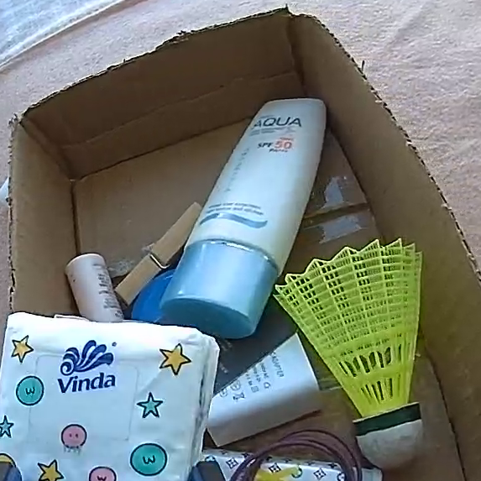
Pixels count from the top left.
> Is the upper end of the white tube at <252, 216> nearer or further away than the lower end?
Further away.
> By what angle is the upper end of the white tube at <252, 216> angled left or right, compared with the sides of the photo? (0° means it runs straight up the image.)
Right by 21 degrees.
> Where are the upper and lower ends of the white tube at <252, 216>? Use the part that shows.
<296, 90> and <203, 340>
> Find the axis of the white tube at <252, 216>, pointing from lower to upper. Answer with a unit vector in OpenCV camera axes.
(0.30, -0.76, 0.57)
